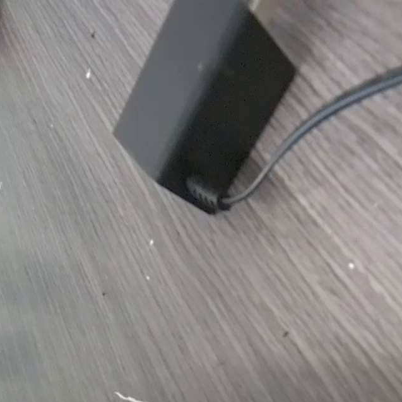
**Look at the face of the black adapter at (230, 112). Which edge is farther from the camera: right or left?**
Right.

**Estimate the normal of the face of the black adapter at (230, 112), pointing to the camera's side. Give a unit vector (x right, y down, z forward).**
(0.45, 0.37, -0.81)

